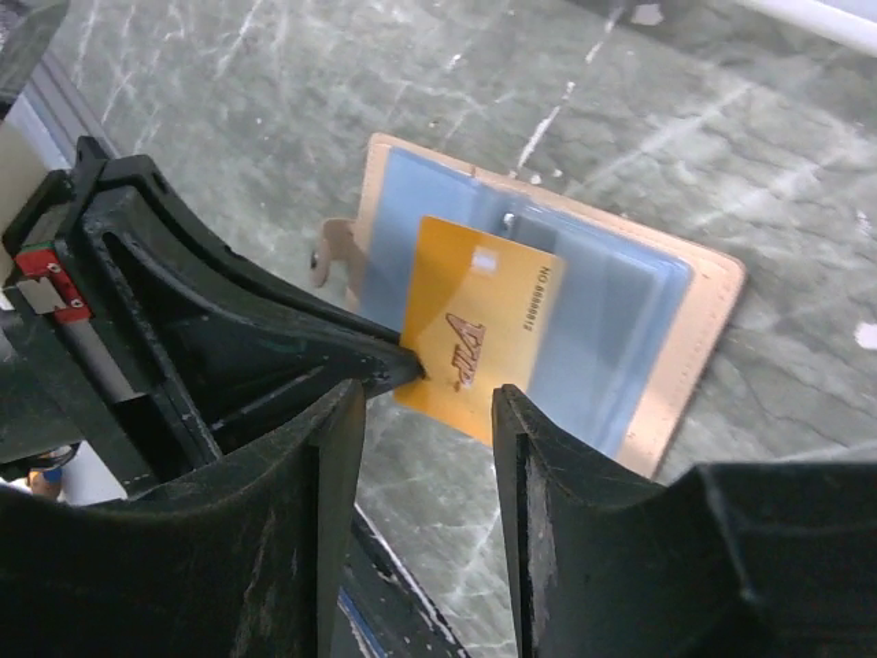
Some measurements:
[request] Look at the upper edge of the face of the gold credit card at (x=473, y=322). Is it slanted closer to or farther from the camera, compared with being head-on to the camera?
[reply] closer to the camera
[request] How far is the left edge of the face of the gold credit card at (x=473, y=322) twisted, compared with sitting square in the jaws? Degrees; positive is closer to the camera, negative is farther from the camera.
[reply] -24
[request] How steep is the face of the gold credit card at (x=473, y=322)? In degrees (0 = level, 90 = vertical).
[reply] 17 degrees
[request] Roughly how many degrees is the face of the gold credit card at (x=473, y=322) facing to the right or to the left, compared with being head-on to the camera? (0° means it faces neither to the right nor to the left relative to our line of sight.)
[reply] to the left by 24 degrees
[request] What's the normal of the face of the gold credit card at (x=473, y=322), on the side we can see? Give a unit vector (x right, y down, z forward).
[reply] (-0.43, 0.38, -0.82)
